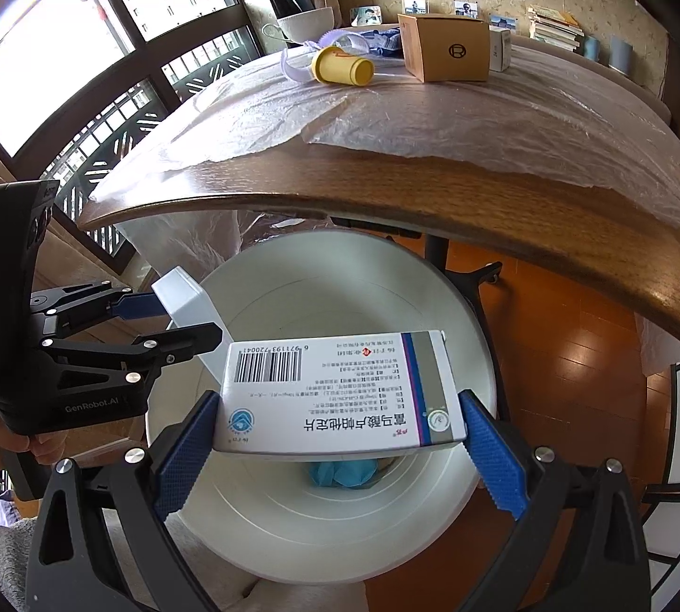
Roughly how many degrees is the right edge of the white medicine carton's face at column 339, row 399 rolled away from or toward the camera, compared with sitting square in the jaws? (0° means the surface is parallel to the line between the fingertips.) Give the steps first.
Normal (right, down, forward): (-0.04, -0.61, -0.79)
Line between the fingertips: (1.00, 0.00, 0.00)
Result: 2° toward

